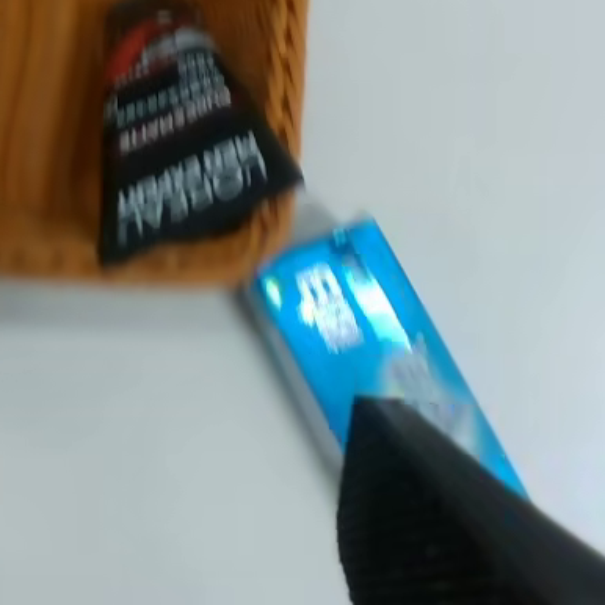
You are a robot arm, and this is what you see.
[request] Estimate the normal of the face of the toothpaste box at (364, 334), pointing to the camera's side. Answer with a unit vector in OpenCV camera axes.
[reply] (0.13, -0.06, -0.99)
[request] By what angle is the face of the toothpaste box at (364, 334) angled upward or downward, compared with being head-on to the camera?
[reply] 1° up.
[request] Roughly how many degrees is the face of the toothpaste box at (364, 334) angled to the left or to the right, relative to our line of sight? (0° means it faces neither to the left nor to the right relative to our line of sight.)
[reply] 11° right.
